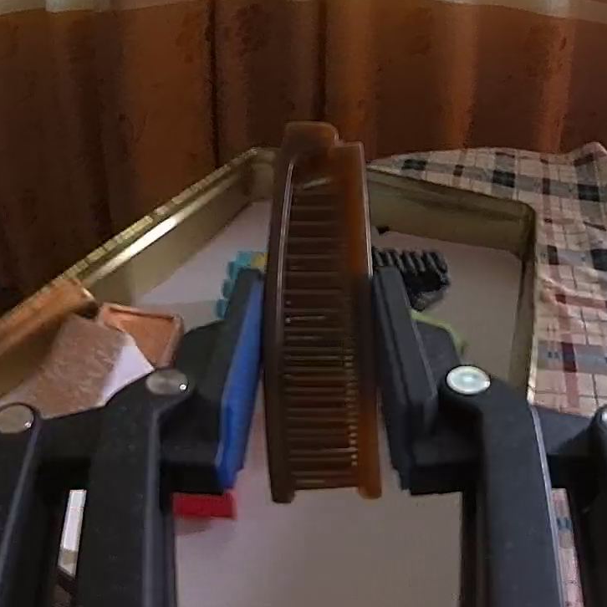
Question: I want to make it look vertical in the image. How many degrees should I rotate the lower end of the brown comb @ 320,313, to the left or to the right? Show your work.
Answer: Ends: lower 320,502; upper 318,122
Result: 0 deg

